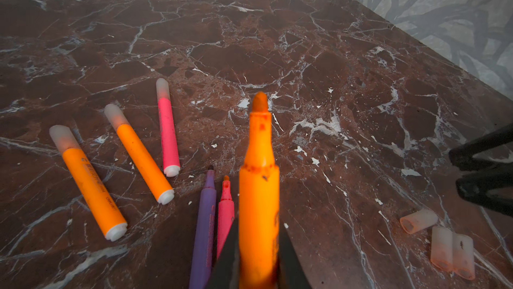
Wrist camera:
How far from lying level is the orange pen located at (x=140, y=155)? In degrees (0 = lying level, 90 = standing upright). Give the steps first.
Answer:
Ends: lower (x=169, y=201); upper (x=107, y=104)
Axis, upper to lower (right, down, forward): x=0.69, y=0.66, z=-0.30
Up: x=0.14, y=-0.53, z=-0.84
Result: 0°
